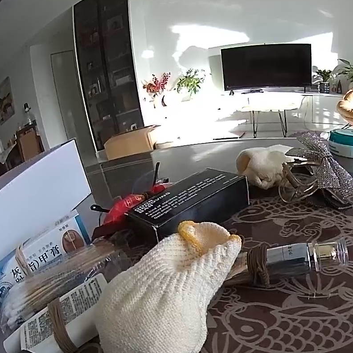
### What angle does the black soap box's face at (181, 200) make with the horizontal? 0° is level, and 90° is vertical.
2°

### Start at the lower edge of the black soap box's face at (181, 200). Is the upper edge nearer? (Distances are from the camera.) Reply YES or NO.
NO

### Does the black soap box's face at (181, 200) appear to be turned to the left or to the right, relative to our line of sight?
Left

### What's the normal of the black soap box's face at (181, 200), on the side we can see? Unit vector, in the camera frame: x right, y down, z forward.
[-0.23, -0.91, -0.36]

